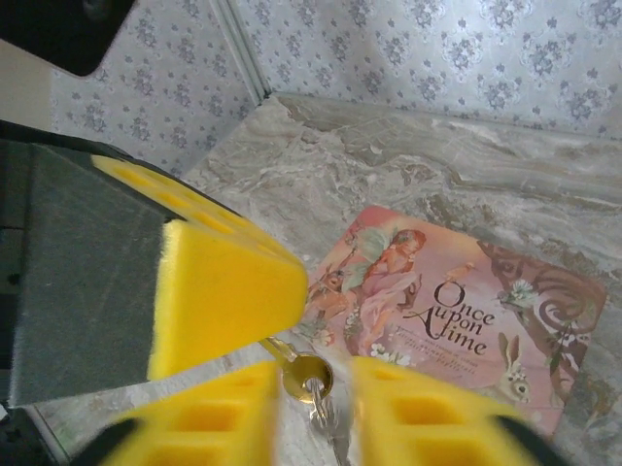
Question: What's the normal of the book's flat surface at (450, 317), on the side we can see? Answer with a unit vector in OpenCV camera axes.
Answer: x=-0.30, y=-0.61, z=-0.73

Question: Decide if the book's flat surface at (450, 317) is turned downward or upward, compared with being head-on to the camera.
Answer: upward

